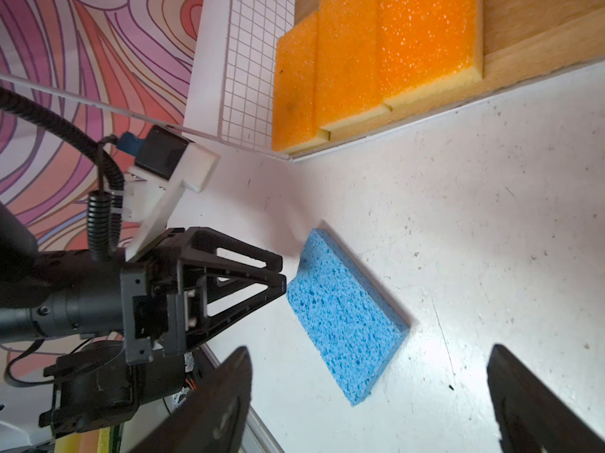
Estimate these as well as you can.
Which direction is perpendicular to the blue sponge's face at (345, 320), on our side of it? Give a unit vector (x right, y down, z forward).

(-0.80, -0.04, -0.60)

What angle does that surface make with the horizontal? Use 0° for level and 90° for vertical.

0 degrees

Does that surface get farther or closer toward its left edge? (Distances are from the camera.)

farther

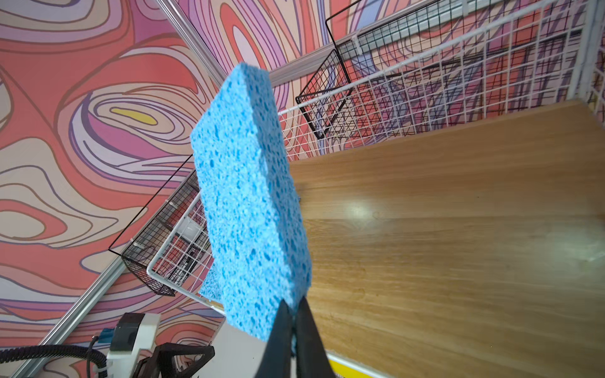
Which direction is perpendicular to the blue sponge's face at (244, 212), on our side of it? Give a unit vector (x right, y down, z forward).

(-0.64, 0.11, -0.76)

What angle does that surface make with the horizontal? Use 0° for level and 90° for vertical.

47 degrees

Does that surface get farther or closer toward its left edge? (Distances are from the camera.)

farther

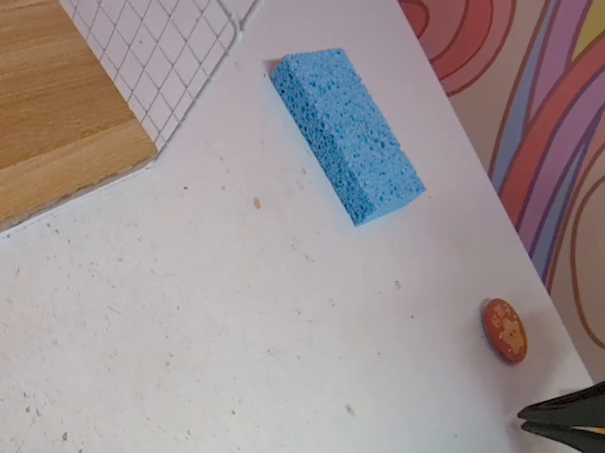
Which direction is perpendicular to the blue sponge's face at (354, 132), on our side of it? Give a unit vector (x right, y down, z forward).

(0.67, -0.55, -0.51)

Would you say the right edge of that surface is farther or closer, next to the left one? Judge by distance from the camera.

farther

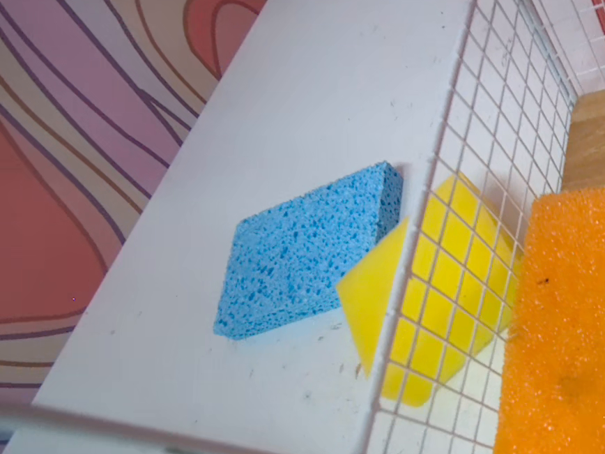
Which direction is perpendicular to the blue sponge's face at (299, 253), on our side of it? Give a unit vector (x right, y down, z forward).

(-0.74, -0.48, -0.47)

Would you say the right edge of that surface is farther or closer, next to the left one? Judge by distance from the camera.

closer

